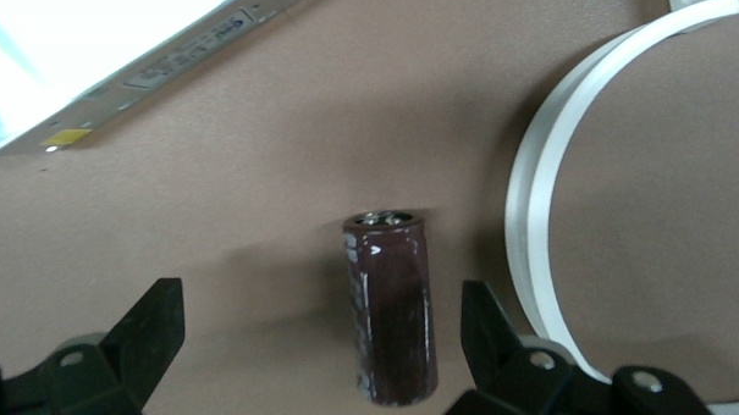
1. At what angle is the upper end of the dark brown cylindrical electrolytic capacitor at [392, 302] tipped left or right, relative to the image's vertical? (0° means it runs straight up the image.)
left by 3°
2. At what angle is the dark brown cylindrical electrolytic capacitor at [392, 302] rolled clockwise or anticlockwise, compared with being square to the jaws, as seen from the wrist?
anticlockwise by 2°
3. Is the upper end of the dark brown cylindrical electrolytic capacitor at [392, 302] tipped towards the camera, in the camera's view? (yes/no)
yes
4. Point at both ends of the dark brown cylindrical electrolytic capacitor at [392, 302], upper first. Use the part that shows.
[387, 211] and [398, 405]
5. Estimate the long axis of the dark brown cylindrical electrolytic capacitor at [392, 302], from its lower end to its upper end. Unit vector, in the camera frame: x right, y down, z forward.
x=-0.05, y=-0.99, z=-0.16
